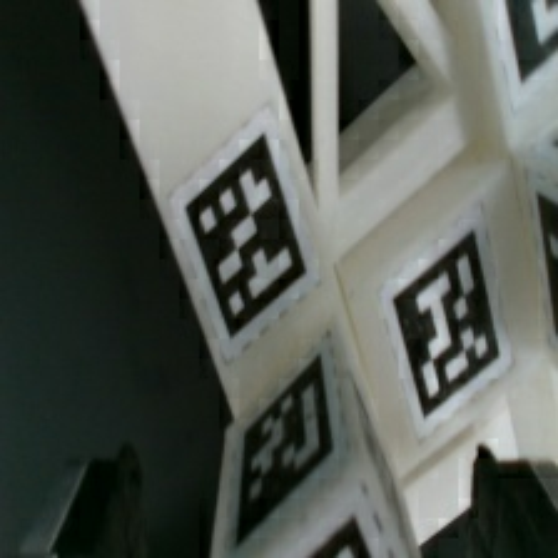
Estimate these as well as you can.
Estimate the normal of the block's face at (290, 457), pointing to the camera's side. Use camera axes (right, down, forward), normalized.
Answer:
[-0.52, -0.80, -0.29]
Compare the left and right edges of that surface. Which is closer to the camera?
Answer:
Right
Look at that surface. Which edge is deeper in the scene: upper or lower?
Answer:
Upper
